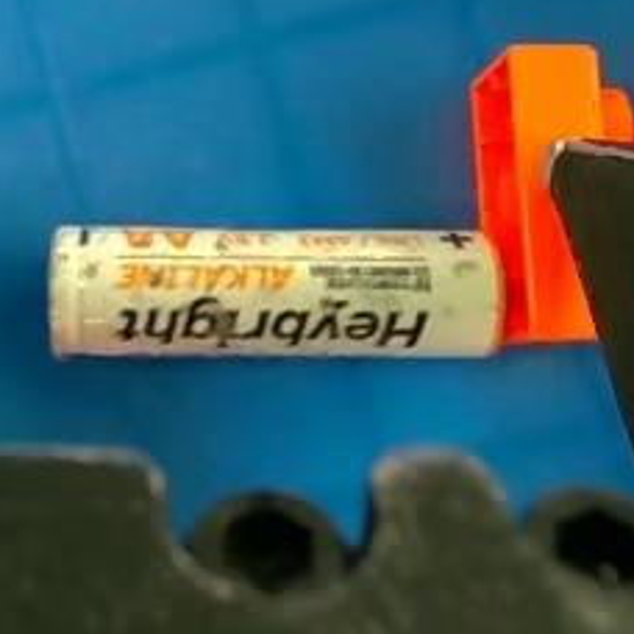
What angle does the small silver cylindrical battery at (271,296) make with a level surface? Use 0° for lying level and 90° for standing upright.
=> 3 degrees
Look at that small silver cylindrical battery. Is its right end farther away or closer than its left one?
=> farther away
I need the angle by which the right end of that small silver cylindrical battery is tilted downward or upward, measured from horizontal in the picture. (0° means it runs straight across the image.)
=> 1 degree down
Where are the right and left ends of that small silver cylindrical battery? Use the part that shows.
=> (501,300) and (50,291)
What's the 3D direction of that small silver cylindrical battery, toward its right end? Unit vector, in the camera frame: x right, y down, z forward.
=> x=0.98, y=0.01, z=0.20
